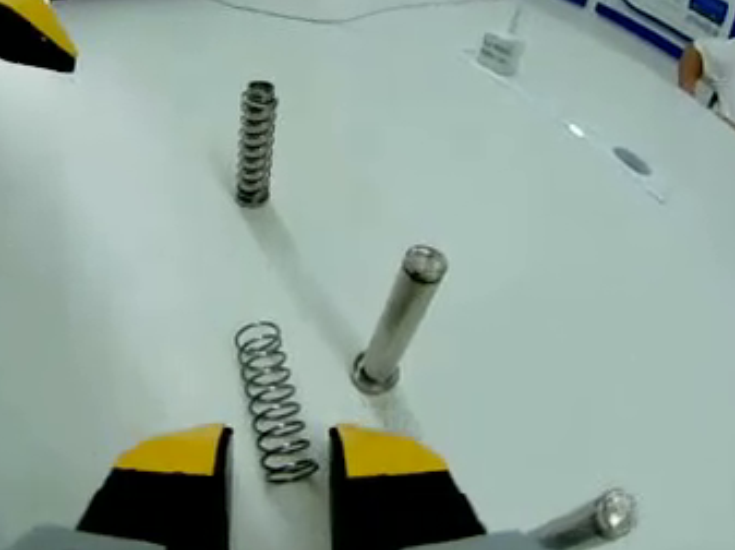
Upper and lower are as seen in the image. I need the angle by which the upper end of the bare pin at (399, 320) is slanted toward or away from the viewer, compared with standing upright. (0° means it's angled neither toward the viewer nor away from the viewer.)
0 deg

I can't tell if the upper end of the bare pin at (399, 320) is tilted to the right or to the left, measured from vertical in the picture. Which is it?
Right

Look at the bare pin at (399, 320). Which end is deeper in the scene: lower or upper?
Lower

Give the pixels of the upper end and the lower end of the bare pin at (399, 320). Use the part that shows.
(432, 246) and (364, 393)

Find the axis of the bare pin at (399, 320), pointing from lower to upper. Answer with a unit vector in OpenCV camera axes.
[0.21, -0.67, -0.71]

